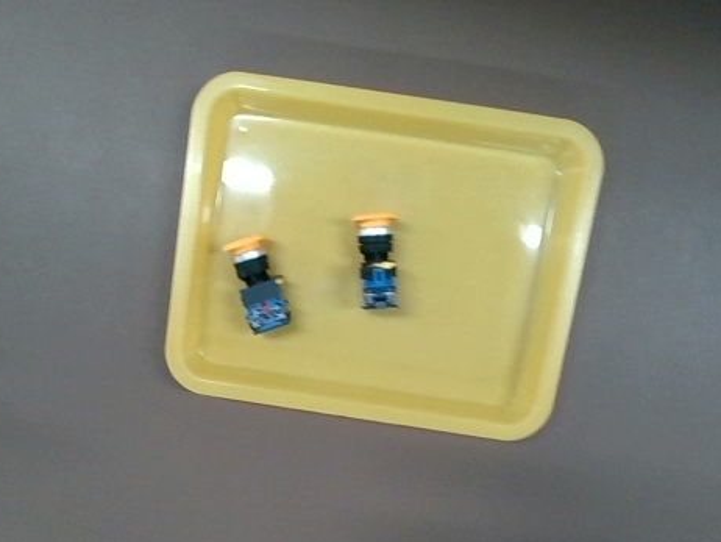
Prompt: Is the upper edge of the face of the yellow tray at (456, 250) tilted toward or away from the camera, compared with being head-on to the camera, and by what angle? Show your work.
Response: Normal (right, down, forward): (0.04, -0.01, -1.00)
Result: 2 degrees away from the camera

